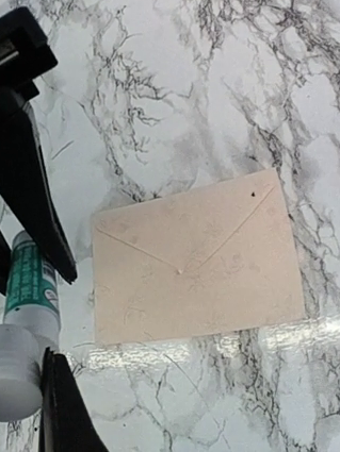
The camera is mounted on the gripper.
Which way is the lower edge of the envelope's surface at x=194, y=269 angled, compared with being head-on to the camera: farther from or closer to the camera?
closer to the camera
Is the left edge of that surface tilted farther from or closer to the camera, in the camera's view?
farther from the camera
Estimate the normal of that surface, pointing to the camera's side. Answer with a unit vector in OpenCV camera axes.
[-0.22, -0.27, -0.94]
